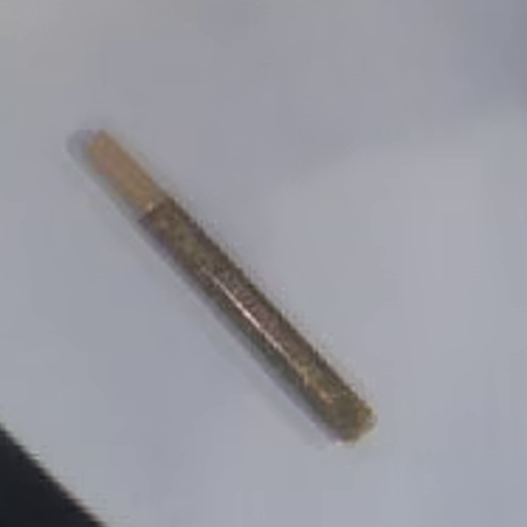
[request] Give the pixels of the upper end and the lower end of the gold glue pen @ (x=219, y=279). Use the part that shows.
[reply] (x=88, y=137) and (x=363, y=435)
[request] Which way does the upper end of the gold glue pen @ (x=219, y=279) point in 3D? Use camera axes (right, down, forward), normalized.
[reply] (-0.64, -0.76, -0.10)
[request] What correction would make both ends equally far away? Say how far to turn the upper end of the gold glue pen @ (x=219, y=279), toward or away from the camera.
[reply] turn it away from the camera by 5 degrees
